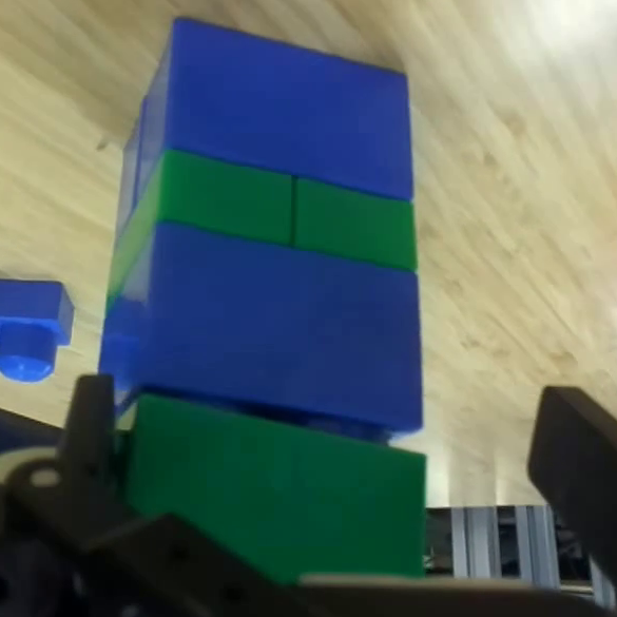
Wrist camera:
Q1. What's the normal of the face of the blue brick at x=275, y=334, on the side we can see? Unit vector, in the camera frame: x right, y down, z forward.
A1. [0.38, -0.37, -0.85]

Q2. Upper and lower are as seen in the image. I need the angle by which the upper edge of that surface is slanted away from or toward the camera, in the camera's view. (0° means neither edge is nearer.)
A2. Away by 21°.

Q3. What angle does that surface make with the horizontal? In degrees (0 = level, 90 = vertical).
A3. 90°.

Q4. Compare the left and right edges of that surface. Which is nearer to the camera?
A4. Left.

